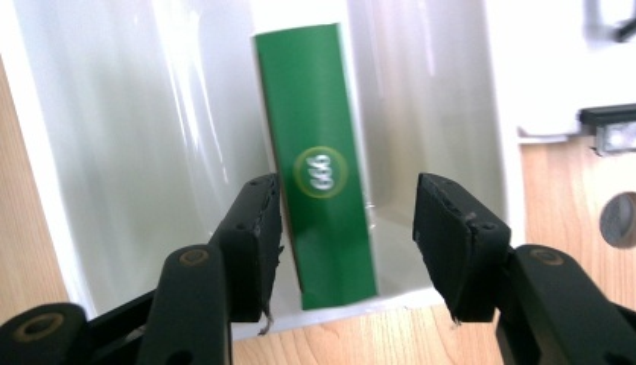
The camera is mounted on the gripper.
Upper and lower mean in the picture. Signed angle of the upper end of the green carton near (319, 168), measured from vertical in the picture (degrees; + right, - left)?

-10

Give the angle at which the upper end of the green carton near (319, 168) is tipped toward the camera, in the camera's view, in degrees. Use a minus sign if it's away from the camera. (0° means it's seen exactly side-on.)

9

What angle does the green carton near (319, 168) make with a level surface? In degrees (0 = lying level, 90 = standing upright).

2 degrees

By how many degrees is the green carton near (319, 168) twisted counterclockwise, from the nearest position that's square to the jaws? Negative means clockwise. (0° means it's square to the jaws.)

11

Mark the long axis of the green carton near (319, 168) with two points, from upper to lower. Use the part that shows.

(293, 28) and (344, 304)

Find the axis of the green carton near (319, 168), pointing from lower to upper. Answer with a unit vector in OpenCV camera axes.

x=-0.18, y=-0.97, z=-0.17

